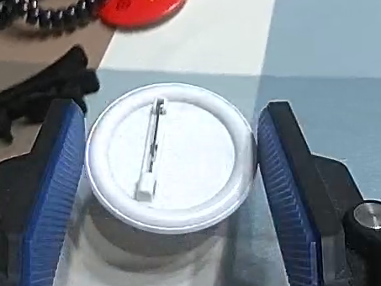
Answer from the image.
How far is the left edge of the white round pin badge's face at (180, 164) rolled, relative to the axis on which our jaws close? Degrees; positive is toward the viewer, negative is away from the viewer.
-2
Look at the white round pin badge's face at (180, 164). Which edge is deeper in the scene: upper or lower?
Upper
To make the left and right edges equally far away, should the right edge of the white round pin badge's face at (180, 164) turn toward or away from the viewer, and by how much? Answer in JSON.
{"turn": "away", "degrees": 2}
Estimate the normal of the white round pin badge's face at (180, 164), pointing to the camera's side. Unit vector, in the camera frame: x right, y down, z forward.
(-0.01, -0.50, -0.87)
